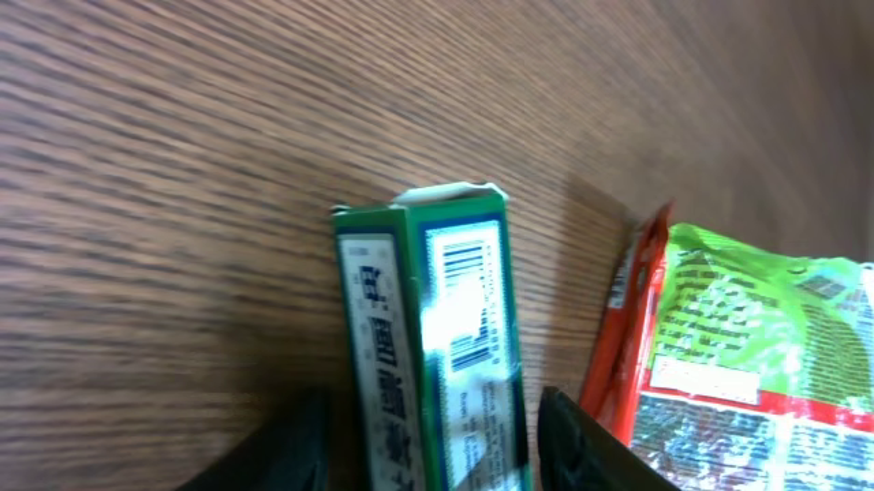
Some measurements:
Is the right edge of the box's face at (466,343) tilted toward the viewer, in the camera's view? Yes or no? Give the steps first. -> Normal (right, down, forward): (0.57, 0.02, -0.82)
Result: No.
